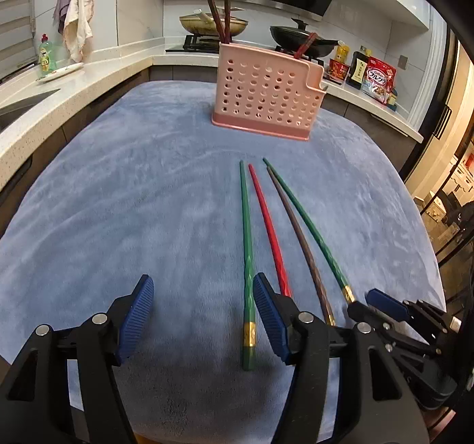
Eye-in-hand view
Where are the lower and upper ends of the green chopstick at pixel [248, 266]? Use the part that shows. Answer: [248, 370] and [241, 160]
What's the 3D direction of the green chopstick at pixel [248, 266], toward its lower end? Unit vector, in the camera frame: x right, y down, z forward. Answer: (0.03, 0.80, -0.60)
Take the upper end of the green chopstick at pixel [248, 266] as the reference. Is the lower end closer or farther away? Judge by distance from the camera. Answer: closer
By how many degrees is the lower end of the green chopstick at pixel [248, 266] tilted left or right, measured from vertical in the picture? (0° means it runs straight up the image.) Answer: right by 2 deg
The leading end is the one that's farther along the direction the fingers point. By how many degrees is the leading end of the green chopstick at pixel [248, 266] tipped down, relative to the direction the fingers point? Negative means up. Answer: -38
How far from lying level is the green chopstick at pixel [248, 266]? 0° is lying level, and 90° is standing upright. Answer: 0 deg
